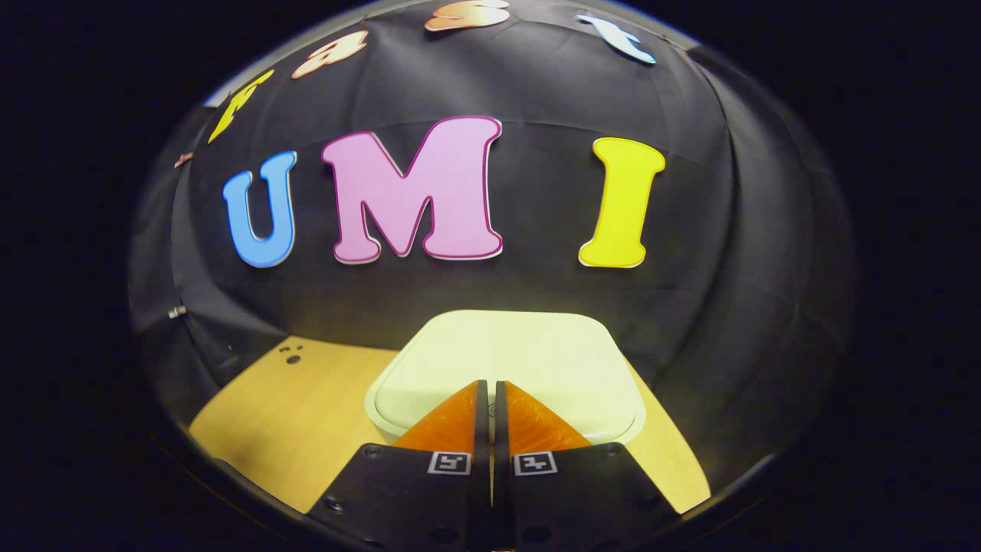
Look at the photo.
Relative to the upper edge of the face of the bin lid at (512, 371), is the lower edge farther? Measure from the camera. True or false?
false

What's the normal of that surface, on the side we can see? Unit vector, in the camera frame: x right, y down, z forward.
x=-0.01, y=-0.95, z=-0.32

